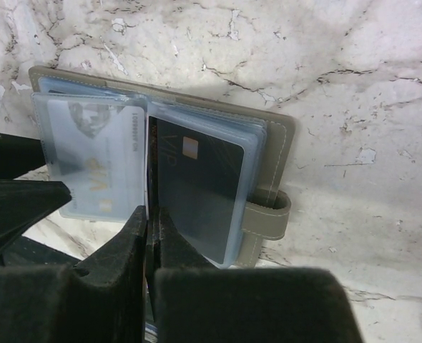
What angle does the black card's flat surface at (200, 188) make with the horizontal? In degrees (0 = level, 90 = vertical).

5 degrees

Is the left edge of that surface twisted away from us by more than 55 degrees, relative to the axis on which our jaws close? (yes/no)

no

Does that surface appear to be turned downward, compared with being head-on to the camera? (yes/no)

yes

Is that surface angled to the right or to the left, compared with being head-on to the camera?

to the left

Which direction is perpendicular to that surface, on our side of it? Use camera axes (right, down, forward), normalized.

x=-0.42, y=0.50, z=-0.76

